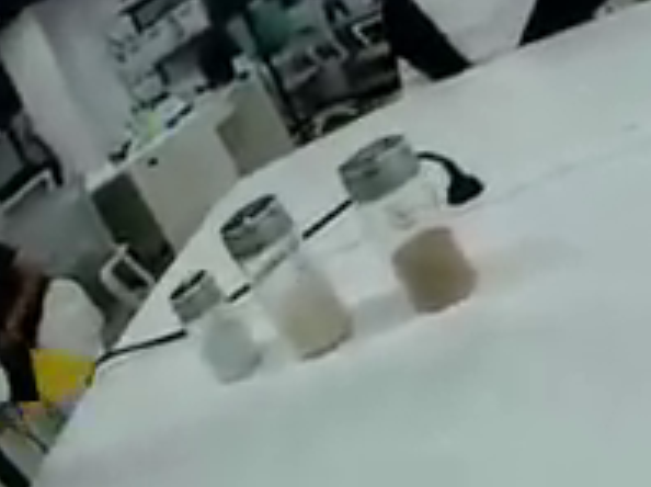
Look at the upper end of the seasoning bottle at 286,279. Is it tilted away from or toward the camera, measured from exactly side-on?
toward
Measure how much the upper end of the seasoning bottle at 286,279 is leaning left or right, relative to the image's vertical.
left by 33°
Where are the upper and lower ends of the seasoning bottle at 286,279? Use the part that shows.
242,208 and 332,348
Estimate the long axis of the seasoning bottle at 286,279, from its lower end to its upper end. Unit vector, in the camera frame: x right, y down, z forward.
[-0.50, -0.81, -0.30]
